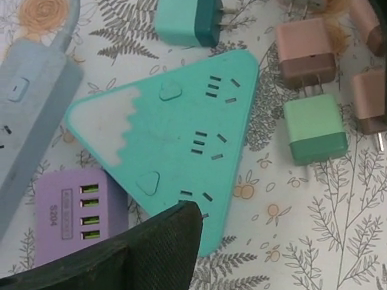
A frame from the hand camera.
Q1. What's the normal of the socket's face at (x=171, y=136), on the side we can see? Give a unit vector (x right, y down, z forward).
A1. x=-0.08, y=-0.22, z=-0.97

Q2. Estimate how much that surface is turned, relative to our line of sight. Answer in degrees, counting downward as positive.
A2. -14

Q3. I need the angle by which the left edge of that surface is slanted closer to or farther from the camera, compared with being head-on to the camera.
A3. Farther by 7°

